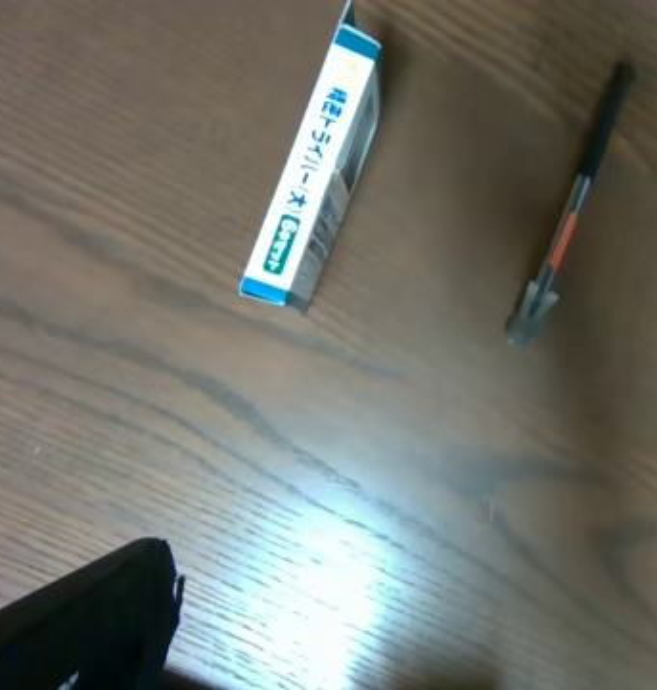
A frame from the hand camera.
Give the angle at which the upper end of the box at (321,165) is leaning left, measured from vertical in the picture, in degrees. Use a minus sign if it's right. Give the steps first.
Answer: Ends: upper (372,16); lower (274,305)
Result: -19
